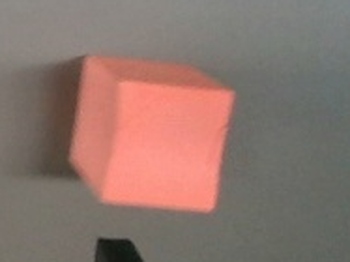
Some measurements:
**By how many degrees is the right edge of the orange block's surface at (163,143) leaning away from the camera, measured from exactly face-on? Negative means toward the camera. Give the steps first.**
Normal (right, down, forward): x=0.38, y=0.29, z=-0.88
Result: 23

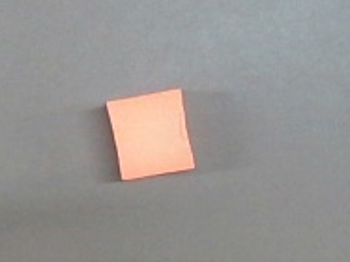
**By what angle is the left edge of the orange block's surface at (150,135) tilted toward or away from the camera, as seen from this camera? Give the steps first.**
Normal (right, down, forward): x=-0.01, y=-0.02, z=-1.00
Result: Away from the camera by 3°

